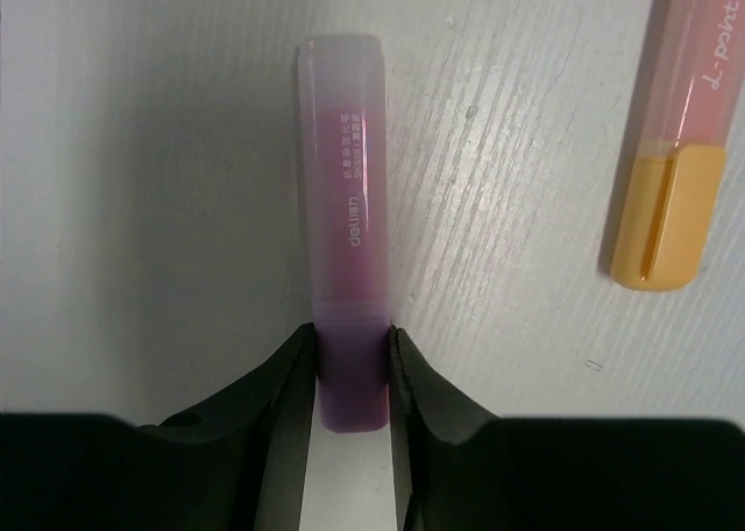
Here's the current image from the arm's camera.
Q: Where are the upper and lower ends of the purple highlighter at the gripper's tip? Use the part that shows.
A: (342, 35) and (352, 431)
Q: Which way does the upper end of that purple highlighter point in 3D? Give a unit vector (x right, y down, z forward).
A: (-0.01, -0.98, -0.18)
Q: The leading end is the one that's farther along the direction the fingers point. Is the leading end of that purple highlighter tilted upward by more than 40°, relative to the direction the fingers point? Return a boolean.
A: True
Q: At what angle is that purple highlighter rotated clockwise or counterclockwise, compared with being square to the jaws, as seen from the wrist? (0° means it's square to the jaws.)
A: Counterclockwise by 2°.
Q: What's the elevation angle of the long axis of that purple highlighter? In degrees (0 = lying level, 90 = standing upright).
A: 5°.
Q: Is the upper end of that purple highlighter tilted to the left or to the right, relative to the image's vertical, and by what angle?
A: To the left by 2°.
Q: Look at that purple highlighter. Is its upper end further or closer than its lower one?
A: Closer.
